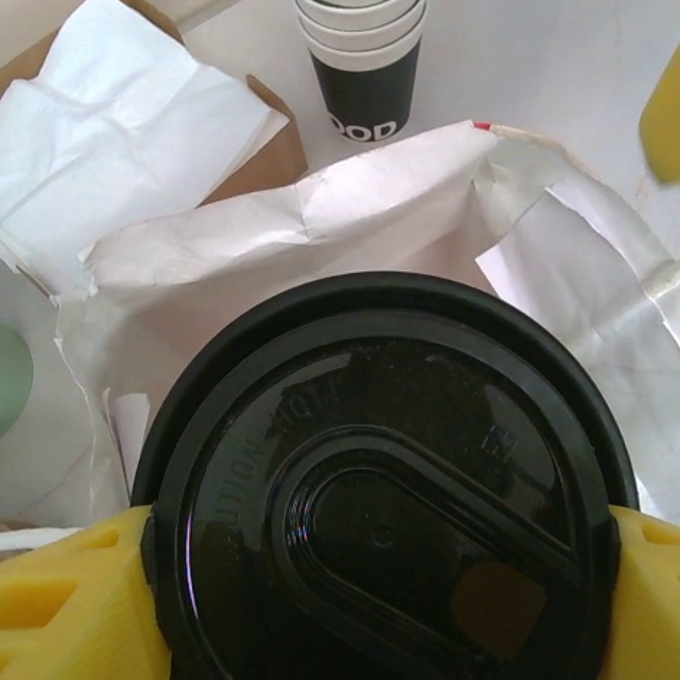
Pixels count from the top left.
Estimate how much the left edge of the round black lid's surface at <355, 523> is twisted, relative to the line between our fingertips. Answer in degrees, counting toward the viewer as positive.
1

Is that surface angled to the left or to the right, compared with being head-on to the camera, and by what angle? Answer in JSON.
{"direction": "left", "degrees": 2}

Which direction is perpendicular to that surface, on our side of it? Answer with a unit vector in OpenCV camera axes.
(-0.06, -0.24, -0.97)

